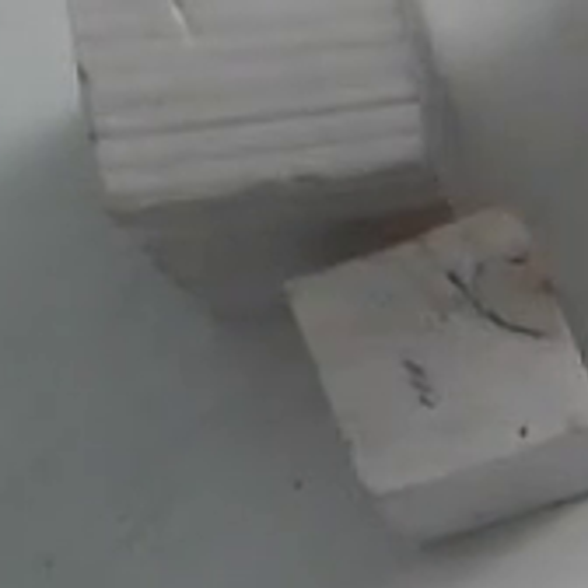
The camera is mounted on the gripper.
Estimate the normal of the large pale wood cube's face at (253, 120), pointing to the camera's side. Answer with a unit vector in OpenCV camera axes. x=-0.25, y=-0.32, z=-0.92
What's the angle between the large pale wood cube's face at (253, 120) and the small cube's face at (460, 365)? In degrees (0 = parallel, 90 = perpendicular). 1°
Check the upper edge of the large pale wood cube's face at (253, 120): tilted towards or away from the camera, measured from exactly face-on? Away
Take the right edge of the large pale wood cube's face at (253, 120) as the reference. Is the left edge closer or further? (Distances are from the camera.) Further
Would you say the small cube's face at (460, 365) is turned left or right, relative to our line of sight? Left
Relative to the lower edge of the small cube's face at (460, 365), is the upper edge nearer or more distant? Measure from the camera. More distant
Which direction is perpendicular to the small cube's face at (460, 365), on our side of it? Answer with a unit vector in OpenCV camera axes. x=-0.26, y=-0.32, z=-0.91
